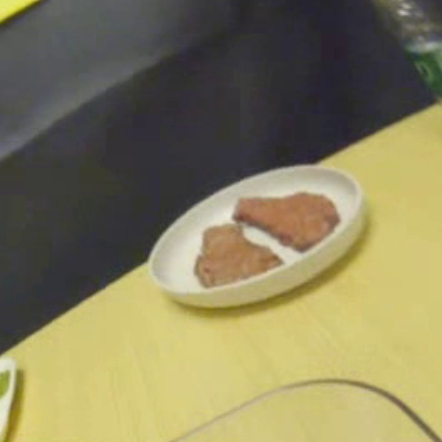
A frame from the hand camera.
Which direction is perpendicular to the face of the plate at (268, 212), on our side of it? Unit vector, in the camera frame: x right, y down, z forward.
[-0.45, -0.77, -0.46]

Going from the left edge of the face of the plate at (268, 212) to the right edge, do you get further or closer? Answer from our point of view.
Closer.

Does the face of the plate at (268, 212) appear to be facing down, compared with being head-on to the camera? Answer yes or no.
No.

